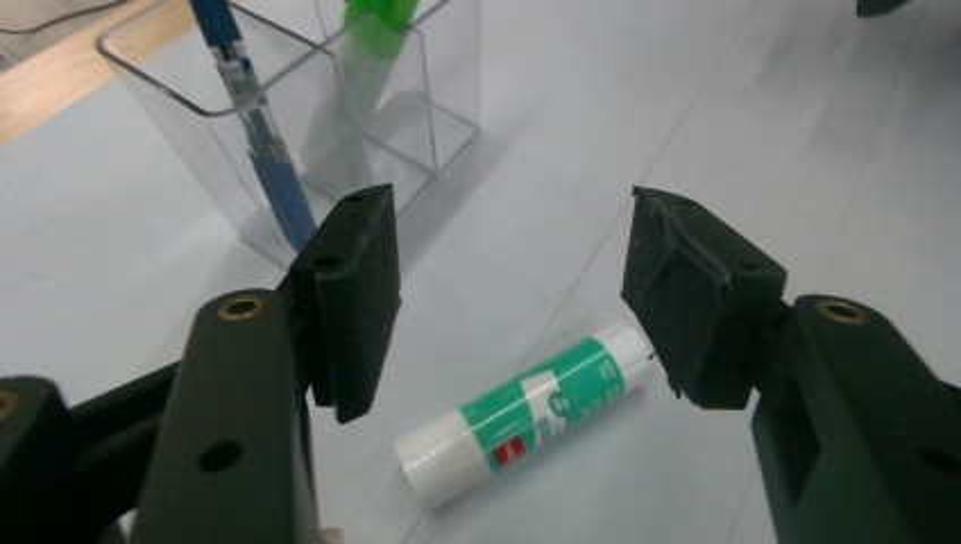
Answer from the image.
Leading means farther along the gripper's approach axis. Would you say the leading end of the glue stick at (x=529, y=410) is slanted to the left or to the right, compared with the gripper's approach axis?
to the right
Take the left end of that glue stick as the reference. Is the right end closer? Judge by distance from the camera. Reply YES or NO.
NO
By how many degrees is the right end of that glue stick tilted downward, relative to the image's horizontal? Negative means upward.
-30
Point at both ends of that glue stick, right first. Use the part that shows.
(x=647, y=342) and (x=408, y=480)
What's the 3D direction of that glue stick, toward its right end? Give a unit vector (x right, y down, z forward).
[0.87, -0.43, 0.24]
